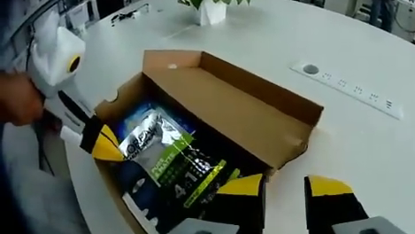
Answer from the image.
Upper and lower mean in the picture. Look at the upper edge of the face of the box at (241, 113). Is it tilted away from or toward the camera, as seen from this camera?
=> away
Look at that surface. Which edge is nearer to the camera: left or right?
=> left
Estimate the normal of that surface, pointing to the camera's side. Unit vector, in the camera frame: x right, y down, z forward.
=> x=0.18, y=-0.86, z=-0.47
